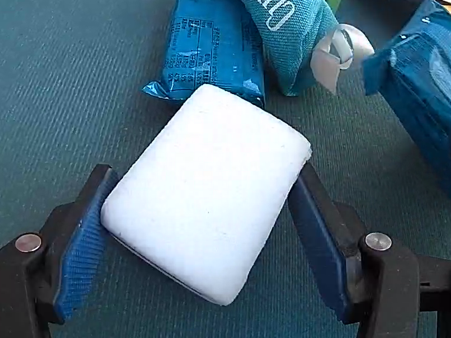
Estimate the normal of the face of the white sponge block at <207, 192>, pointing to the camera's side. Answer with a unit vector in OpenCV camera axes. [0.14, -0.37, -0.92]
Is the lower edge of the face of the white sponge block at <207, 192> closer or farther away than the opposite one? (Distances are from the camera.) closer
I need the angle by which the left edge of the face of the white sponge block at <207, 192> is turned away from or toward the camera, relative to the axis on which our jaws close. toward by 4 degrees
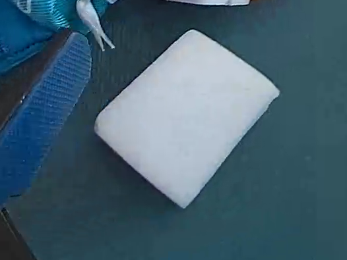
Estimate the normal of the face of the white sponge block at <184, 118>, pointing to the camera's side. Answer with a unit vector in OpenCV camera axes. [-0.01, -0.23, -0.97]
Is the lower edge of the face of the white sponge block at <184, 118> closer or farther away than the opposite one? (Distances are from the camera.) closer
